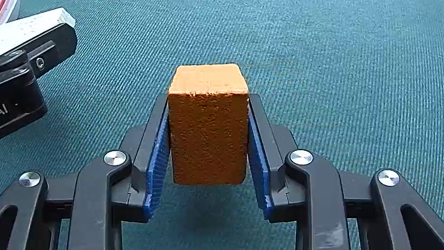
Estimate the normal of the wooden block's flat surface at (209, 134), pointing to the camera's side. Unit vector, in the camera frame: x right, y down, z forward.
(0.02, 0.43, -0.91)

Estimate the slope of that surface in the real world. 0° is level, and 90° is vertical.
49°.

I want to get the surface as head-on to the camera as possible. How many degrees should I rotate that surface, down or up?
Turn it up by 27°.

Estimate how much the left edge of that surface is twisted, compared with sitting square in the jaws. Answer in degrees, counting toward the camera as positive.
-1

